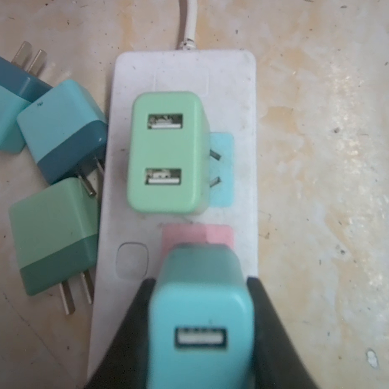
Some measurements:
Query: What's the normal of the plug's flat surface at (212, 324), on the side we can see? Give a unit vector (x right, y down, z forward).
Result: (-0.01, 0.13, -0.99)
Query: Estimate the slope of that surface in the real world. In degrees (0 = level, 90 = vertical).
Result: 10 degrees
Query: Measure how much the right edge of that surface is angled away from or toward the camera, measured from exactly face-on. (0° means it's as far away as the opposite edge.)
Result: 3 degrees away from the camera
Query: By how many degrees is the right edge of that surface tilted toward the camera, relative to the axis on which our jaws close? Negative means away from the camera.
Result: 0
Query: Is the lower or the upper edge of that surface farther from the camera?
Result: the lower edge
